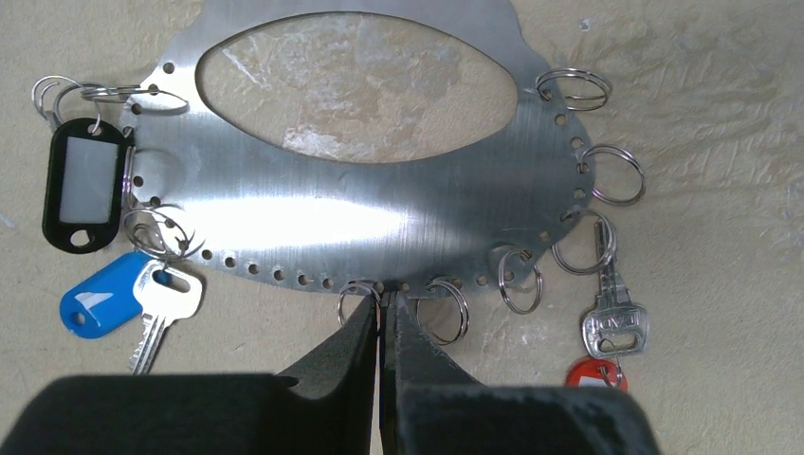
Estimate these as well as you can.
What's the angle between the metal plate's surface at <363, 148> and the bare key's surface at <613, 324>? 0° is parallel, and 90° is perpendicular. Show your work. Normal (right, down, forward): x=-0.08, y=0.12, z=-0.99
Other normal: x=-0.06, y=0.11, z=-0.99
Result: 1 degree.
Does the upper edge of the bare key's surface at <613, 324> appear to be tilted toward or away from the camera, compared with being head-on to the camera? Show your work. Normal (right, down, forward): x=-0.06, y=0.11, z=-0.99
Result: Toward the camera.
